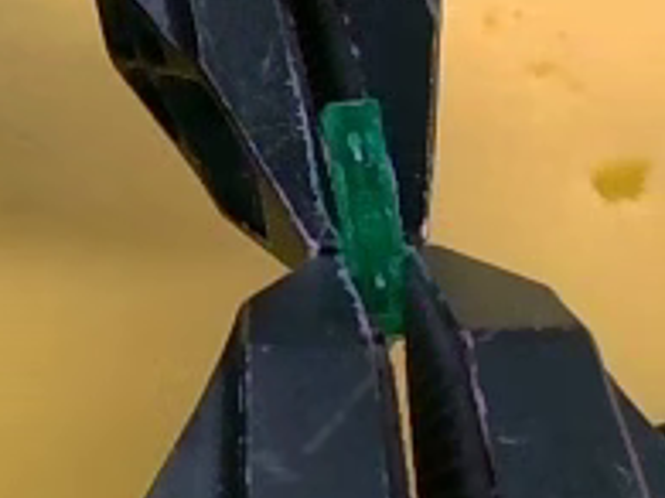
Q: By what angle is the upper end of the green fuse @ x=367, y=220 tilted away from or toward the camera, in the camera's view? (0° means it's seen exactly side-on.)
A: 30 degrees away
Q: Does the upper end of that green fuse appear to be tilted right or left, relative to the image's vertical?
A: left
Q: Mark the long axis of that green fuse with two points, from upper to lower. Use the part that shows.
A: x=343, y=101 and x=391, y=339
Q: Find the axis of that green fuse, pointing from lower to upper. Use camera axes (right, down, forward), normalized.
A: x=-0.16, y=-0.86, z=0.49
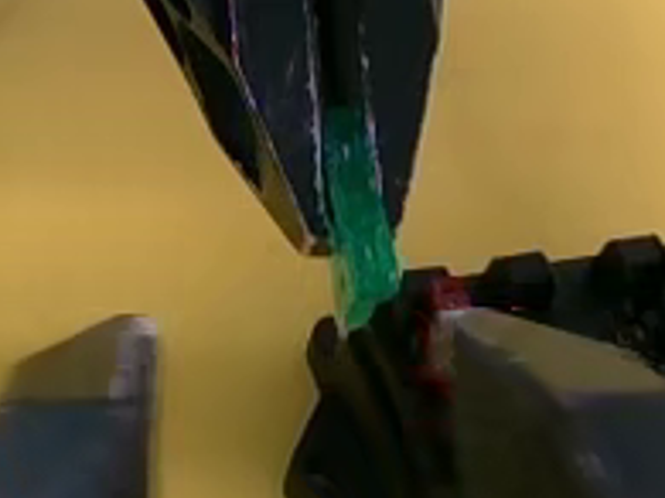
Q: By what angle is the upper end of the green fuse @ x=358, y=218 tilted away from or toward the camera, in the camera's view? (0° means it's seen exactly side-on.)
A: 15 degrees away
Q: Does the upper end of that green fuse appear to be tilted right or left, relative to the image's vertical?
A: left
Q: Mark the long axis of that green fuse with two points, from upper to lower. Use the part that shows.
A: x=341, y=110 and x=375, y=326
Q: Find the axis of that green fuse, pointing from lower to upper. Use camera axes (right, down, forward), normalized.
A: x=-0.14, y=-0.96, z=0.24
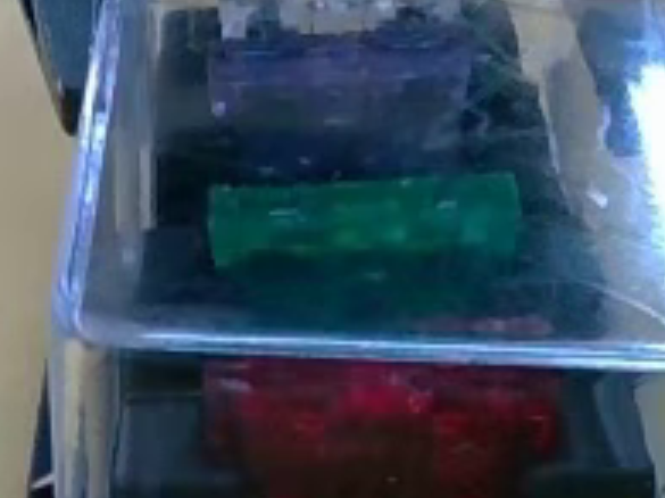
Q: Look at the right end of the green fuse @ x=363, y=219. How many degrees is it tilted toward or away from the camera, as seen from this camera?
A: 4 degrees away
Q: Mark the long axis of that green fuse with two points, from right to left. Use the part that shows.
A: x=520, y=212 and x=210, y=226
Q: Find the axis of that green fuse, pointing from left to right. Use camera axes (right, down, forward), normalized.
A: x=1.00, y=-0.04, z=0.04
